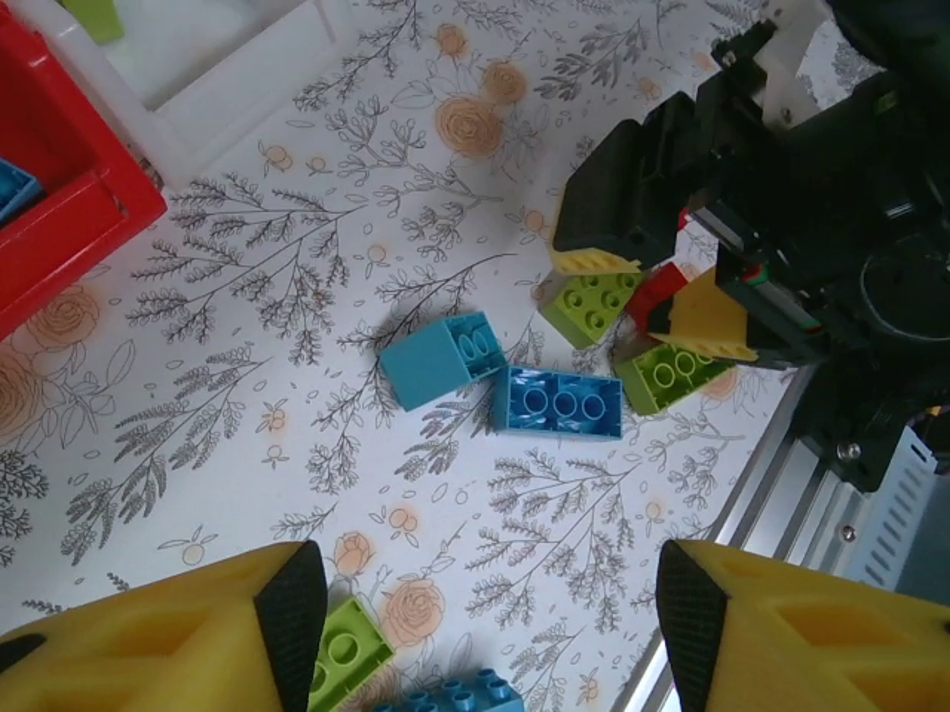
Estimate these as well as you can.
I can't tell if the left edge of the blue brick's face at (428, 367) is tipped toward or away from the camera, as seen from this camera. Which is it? away
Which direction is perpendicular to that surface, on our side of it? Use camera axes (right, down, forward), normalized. (-0.41, 0.15, -0.90)
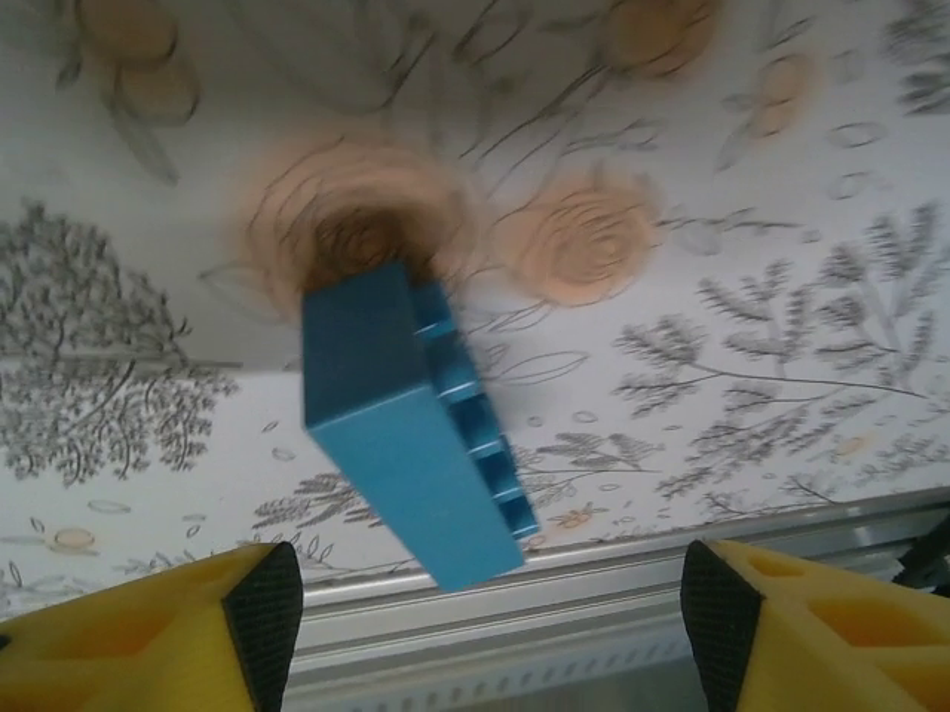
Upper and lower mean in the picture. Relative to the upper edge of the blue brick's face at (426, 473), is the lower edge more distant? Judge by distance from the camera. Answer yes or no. yes
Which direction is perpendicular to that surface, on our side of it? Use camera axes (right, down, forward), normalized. (0.23, 0.66, -0.72)
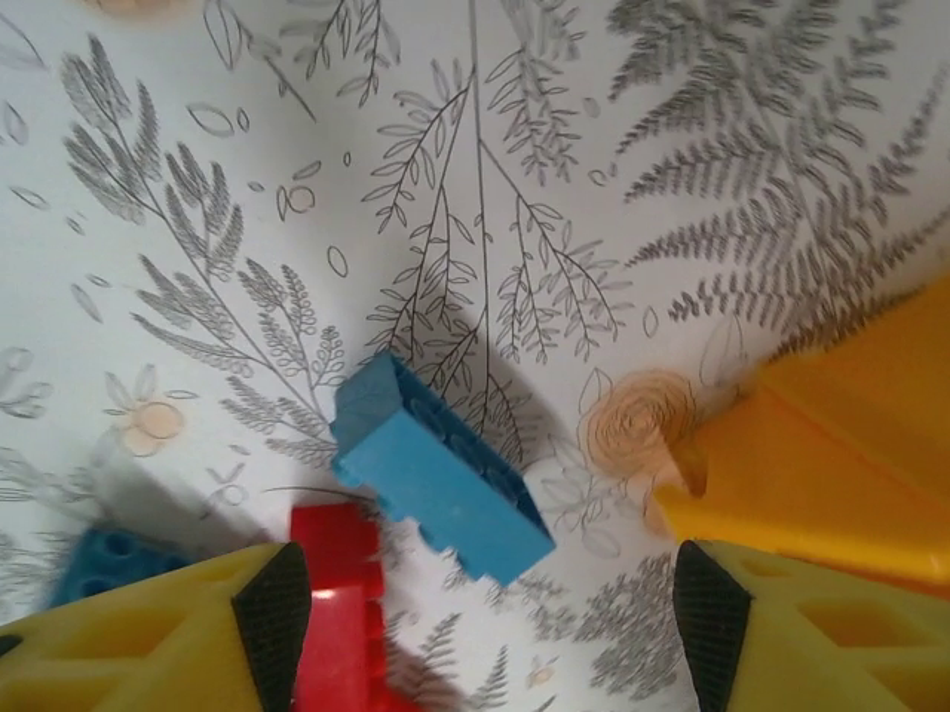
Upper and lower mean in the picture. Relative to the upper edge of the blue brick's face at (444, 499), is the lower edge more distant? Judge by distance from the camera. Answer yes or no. yes
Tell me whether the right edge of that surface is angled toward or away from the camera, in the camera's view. away
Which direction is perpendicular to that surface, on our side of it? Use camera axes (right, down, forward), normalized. (0.23, 0.43, -0.87)
